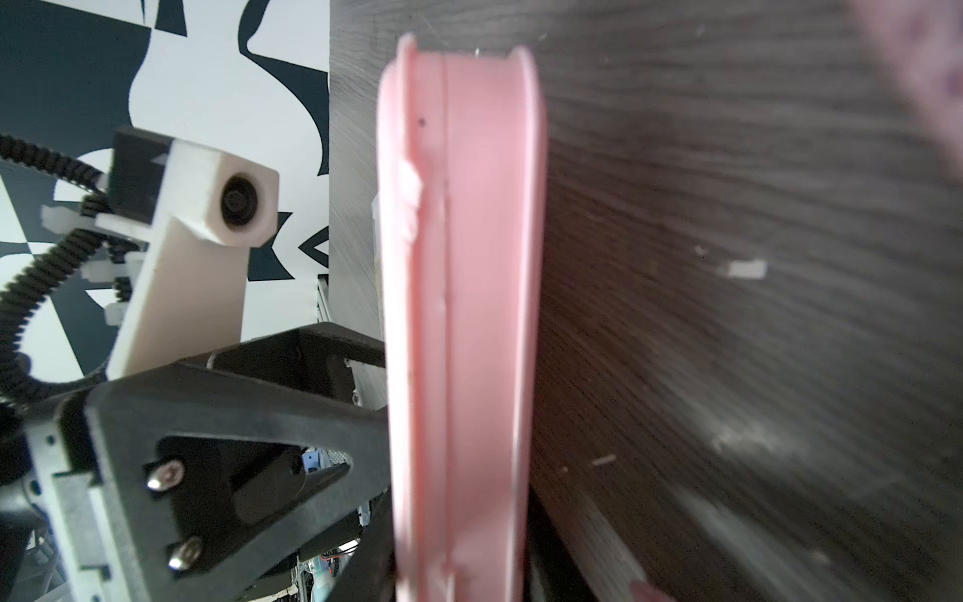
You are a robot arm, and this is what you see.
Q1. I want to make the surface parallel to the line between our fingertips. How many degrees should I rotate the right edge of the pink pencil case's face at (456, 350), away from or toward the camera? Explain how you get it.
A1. Normal (right, down, forward): [0.15, 0.19, -0.97]
Line between the fingertips: [1.00, 0.00, 0.06]
Result: Turn it toward the camera by 5°

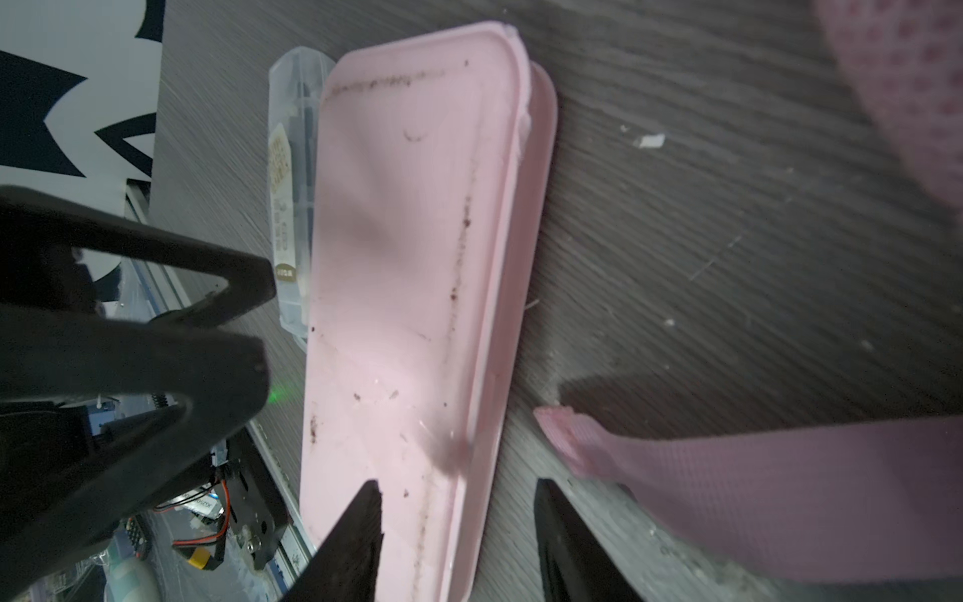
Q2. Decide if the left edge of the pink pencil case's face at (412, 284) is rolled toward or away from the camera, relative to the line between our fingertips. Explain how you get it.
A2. Normal (right, down, forward): [-0.51, 0.10, -0.86]
Line between the fingertips: [1.00, 0.00, 0.06]
Result: Away from the camera

